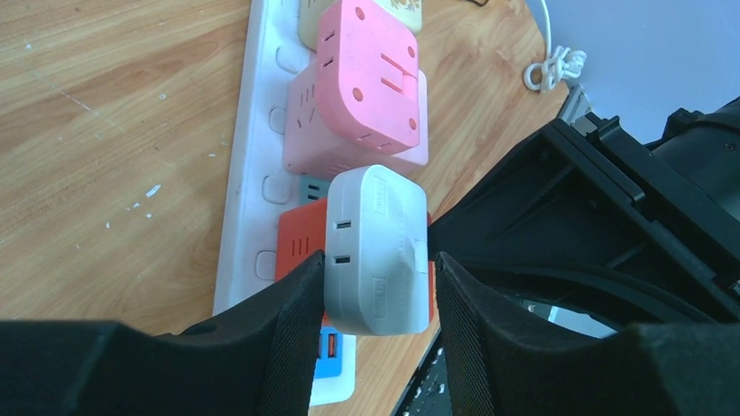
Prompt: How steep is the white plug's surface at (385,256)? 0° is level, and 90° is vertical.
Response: 9°.

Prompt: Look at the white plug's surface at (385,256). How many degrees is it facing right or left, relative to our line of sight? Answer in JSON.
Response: {"direction": "right", "degrees": 50}

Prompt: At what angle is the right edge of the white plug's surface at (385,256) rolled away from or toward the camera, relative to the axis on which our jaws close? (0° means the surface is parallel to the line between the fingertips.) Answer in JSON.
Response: {"direction": "away", "degrees": 50}

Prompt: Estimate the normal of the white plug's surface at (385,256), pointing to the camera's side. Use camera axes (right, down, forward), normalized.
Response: x=0.74, y=-0.14, z=-0.66

